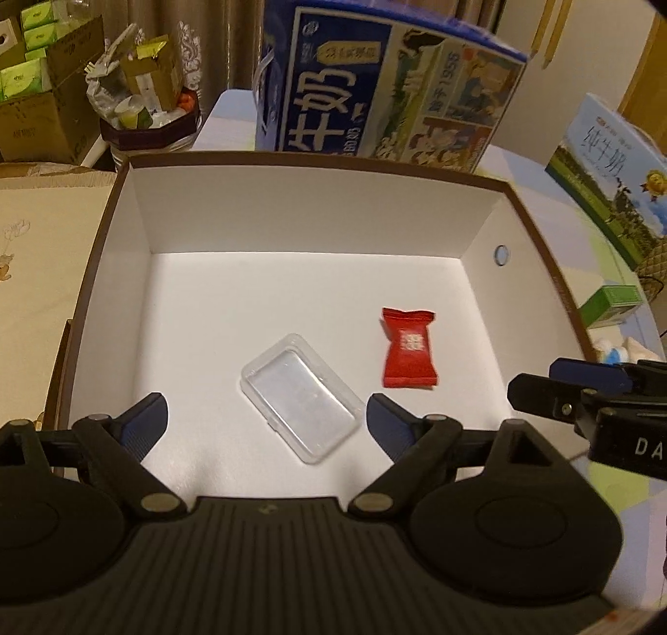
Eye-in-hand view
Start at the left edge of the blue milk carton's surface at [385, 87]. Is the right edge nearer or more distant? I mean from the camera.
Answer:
More distant
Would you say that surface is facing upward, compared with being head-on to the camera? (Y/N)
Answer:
N
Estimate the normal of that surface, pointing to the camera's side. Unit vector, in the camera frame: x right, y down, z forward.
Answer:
x=0.27, y=0.86, z=-0.43
